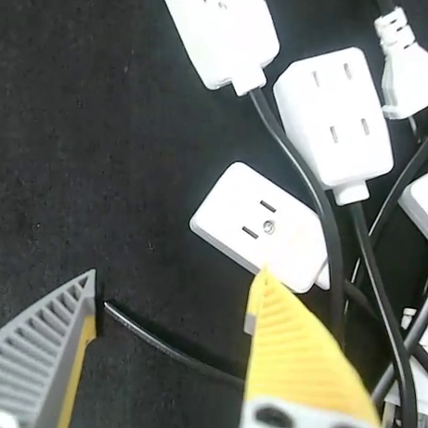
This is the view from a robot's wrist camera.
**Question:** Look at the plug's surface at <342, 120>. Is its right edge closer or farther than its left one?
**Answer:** farther

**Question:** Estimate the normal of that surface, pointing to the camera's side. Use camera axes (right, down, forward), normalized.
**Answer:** x=0.17, y=-0.05, z=-0.98

